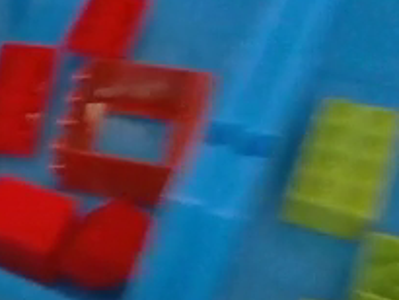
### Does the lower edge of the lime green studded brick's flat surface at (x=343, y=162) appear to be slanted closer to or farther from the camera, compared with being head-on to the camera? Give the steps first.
Normal (right, down, forward): x=0.13, y=-0.59, z=-0.80
Result: Closer to the camera.

